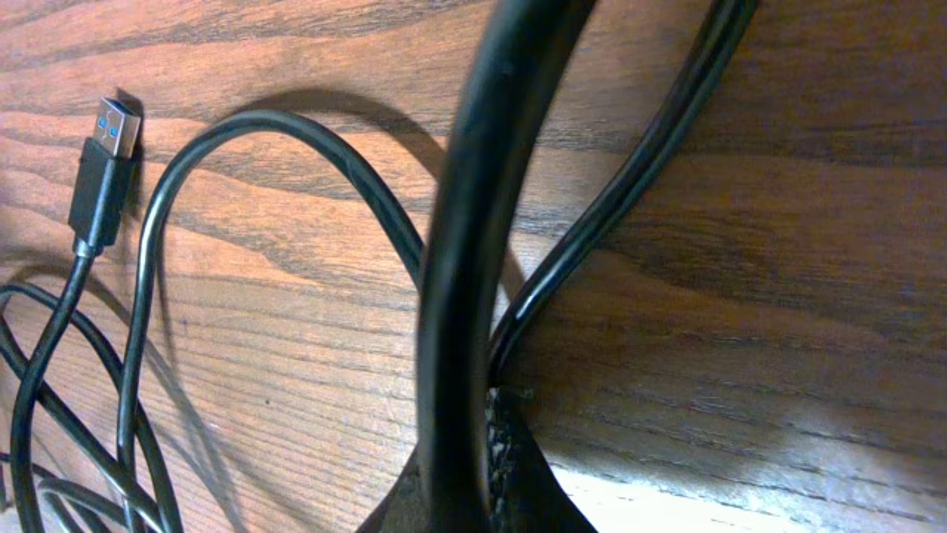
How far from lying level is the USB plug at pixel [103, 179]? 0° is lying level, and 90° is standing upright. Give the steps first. Ends: lower [85, 256]; upper [121, 102]
Axis, upper to lower (right, down, forward): (-0.49, 0.79, 0.37)
Up: (-0.47, 0.27, -0.84)
Result: 7°
